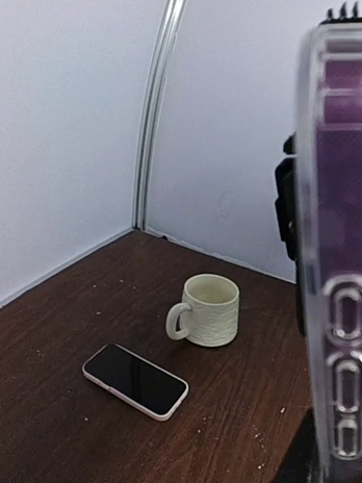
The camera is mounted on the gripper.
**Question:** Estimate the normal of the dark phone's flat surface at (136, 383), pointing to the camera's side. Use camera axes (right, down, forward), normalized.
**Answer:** x=0.09, y=-0.89, z=-0.45

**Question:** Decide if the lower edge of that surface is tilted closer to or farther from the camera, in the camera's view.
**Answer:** closer

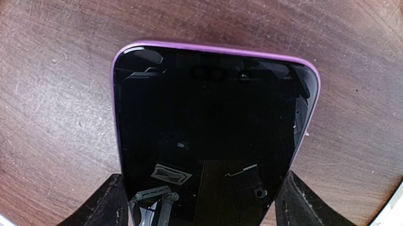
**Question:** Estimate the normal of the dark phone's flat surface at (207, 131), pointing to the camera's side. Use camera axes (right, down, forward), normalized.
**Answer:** x=0.02, y=0.37, z=-0.93

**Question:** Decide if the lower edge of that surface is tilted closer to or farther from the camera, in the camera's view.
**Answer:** farther

